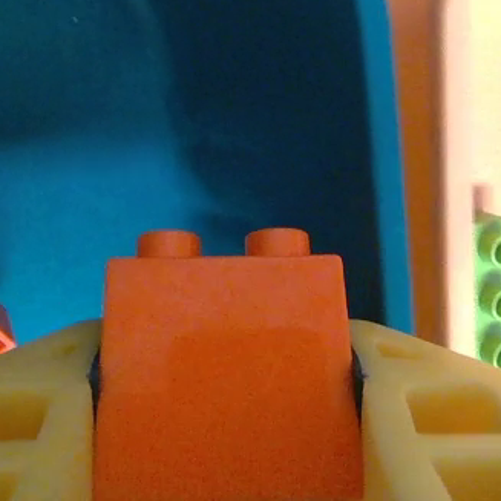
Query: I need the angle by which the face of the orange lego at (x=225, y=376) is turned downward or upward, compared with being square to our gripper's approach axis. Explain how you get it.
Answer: Normal (right, down, forward): [0.14, -0.14, -0.98]
Fingers: [-0.05, -0.60, 0.80]
Result: 45 deg up.
